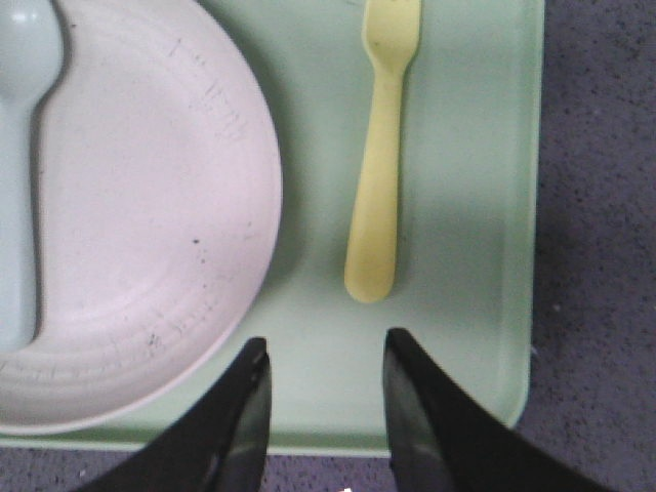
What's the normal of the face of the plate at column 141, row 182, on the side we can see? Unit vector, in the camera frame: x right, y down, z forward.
(0.04, 0.00, -1.00)
